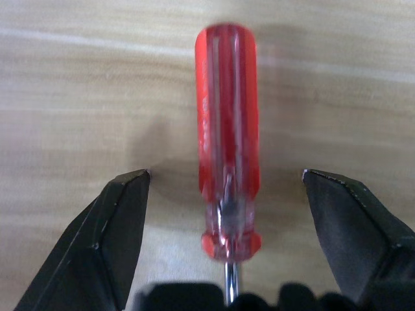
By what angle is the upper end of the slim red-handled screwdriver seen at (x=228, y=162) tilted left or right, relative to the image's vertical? 0°.
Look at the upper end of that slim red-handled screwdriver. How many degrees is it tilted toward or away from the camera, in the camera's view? Toward by 6°.
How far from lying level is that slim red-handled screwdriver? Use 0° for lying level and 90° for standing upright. 4°.
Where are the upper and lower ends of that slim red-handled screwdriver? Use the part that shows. (x=227, y=22) and (x=229, y=304)
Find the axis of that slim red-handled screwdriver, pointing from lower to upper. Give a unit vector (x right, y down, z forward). x=-0.01, y=-1.00, z=-0.06
